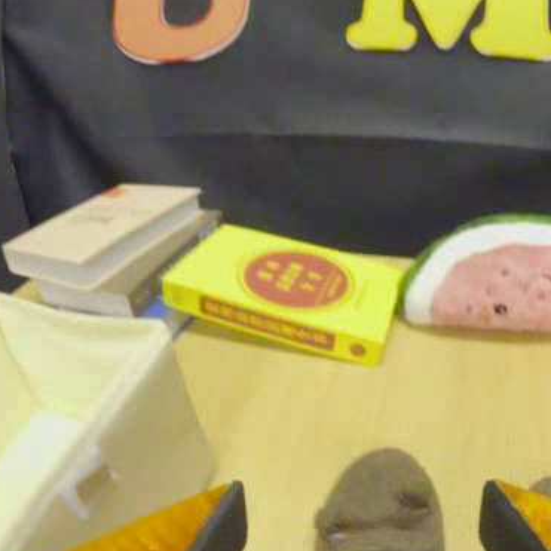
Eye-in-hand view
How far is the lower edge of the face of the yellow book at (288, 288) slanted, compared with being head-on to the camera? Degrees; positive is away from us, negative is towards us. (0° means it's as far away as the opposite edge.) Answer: -54
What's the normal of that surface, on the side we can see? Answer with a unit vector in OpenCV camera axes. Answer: x=0.09, y=-0.82, z=-0.56
